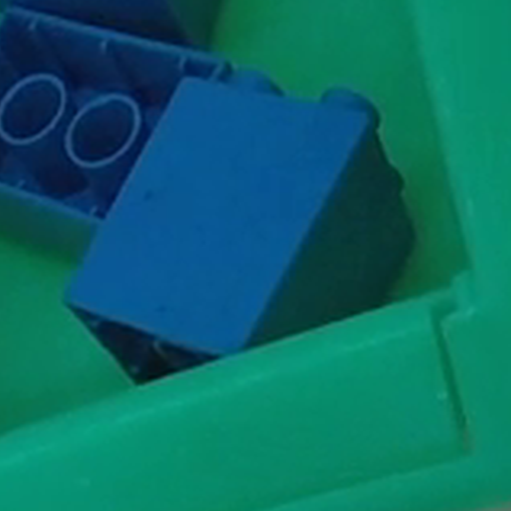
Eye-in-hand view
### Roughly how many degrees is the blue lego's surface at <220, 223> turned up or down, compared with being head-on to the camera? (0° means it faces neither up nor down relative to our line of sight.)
33 degrees up.

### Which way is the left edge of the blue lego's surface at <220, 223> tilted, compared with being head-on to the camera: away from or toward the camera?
Away from the camera.

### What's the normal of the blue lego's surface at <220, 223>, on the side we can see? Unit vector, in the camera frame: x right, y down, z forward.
(-0.32, -0.50, -0.80)

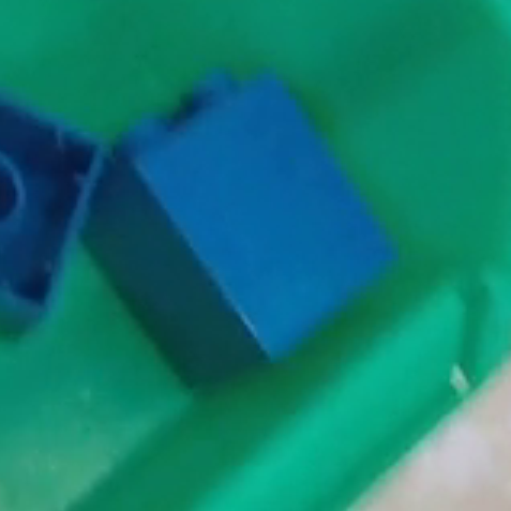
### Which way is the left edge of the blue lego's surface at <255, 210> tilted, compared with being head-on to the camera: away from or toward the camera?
Toward the camera.

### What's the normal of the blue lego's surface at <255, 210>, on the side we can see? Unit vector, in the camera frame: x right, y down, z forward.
(0.43, -0.26, -0.87)

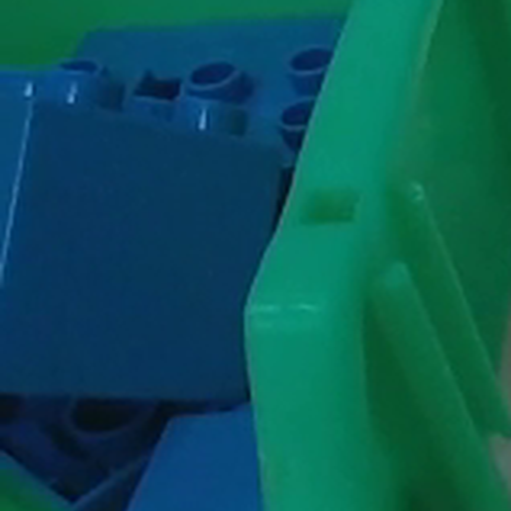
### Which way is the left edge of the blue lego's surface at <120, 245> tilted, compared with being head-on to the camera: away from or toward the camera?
Toward the camera.

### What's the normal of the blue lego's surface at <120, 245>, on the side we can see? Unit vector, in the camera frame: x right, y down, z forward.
(0.42, -0.02, -0.91)

